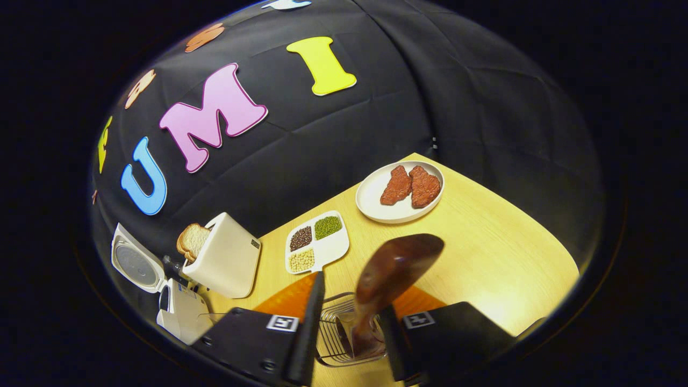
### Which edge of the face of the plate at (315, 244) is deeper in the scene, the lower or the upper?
the upper edge

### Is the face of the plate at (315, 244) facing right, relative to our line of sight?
no

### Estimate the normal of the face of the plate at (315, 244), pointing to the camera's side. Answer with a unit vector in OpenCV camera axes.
(-0.46, -0.73, -0.51)

